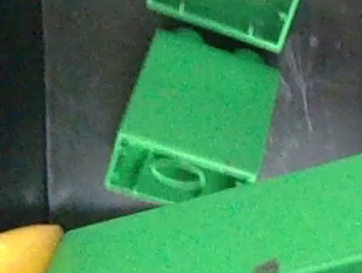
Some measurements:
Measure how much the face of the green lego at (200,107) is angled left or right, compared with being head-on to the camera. 15 degrees right
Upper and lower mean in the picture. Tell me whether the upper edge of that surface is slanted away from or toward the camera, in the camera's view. away
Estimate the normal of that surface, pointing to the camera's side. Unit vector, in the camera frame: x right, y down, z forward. x=0.20, y=-0.48, z=-0.85
